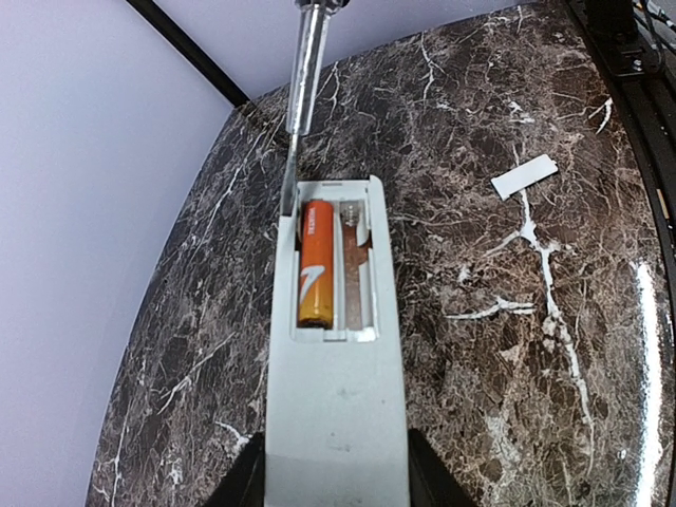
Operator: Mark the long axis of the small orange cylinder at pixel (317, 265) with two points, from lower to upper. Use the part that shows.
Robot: (316, 328) and (318, 201)
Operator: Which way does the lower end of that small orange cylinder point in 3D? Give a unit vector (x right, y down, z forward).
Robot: (0.02, 0.84, -0.54)
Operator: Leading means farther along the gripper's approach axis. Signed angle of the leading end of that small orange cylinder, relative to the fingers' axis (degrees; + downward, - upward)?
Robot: -33
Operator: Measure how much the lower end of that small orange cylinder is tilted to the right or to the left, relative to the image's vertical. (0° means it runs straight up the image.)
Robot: 1° left
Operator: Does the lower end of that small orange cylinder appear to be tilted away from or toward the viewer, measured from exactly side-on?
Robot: toward
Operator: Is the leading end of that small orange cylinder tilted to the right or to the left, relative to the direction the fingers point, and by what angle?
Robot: 0°
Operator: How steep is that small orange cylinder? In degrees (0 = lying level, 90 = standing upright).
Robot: 1°
